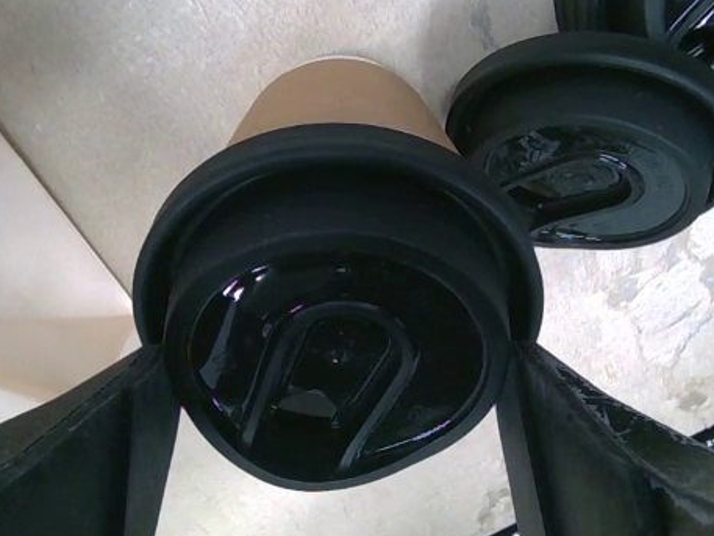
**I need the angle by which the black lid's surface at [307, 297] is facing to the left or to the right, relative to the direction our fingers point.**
0°

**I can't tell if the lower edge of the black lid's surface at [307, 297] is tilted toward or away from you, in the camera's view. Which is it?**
away

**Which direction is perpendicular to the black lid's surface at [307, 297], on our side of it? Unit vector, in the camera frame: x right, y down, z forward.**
[-0.02, 0.53, -0.85]

